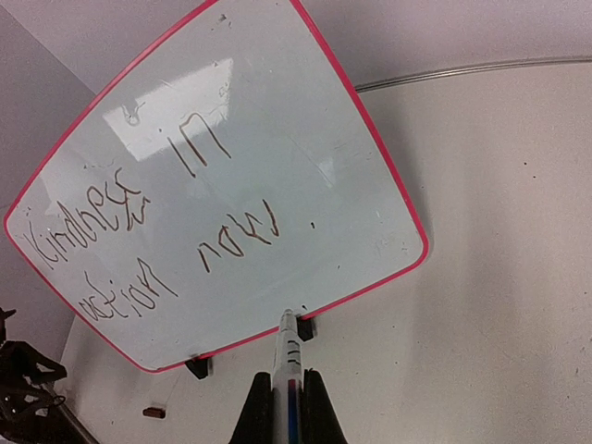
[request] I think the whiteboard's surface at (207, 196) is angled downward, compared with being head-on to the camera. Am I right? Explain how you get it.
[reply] Normal (right, down, forward): x=0.05, y=0.54, z=-0.84
Result: yep
